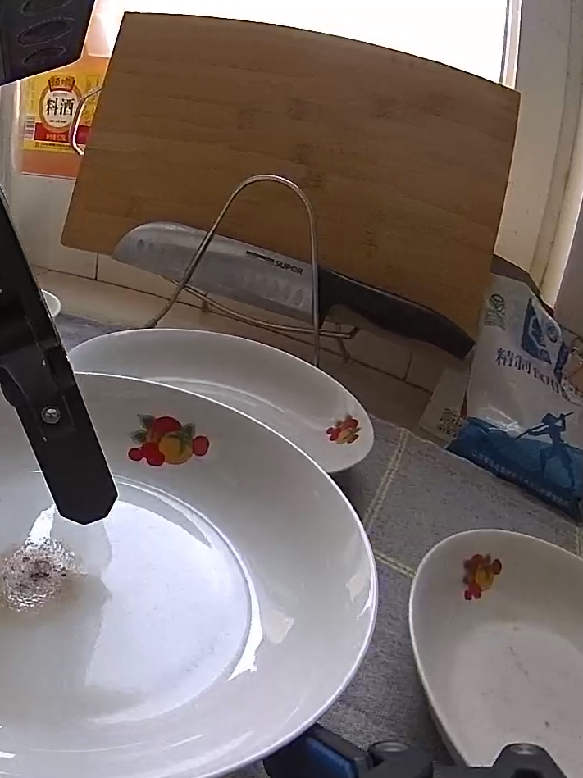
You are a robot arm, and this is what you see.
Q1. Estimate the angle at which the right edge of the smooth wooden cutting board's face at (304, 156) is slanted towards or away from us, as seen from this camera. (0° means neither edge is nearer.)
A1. Towards by 8°

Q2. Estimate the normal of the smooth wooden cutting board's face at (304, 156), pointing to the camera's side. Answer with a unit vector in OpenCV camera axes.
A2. [-0.15, 0.01, -0.99]

